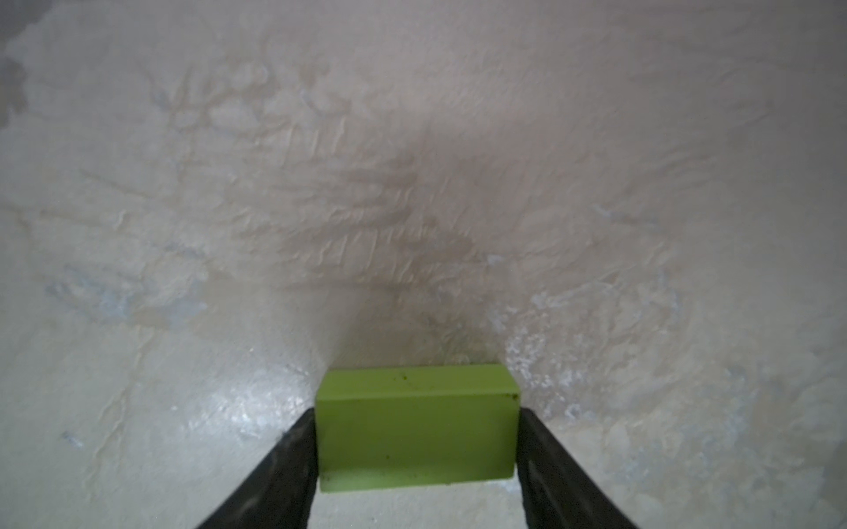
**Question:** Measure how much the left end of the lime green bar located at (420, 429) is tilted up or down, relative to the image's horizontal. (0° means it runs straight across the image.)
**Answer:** 7 deg down.

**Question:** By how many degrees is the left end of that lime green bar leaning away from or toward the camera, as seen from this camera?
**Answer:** 3 deg toward.

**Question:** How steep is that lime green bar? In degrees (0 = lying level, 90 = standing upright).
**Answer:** 1 deg.

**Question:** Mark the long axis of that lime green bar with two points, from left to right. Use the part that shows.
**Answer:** (312, 442) and (525, 417)

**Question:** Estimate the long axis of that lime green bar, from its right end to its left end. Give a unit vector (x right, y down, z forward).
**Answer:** [-0.99, 0.06, -0.10]

